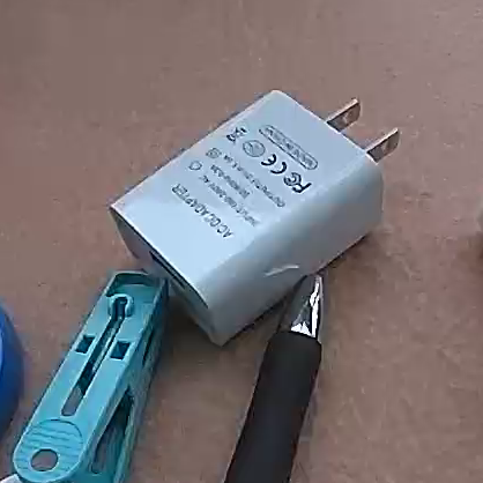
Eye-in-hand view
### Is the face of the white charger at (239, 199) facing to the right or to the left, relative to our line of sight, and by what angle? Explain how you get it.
Normal (right, down, forward): [-0.13, -0.56, -0.82]
Result: 9 degrees left

